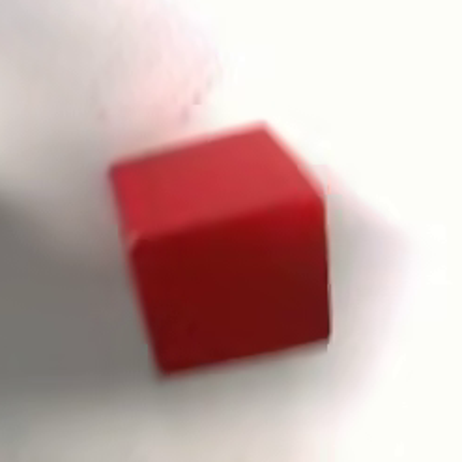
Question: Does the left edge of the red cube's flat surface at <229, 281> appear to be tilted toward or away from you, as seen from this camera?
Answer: toward

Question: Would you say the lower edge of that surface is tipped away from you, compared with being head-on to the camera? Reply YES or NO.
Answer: YES

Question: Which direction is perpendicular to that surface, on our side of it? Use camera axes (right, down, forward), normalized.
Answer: [0.27, 0.42, -0.86]

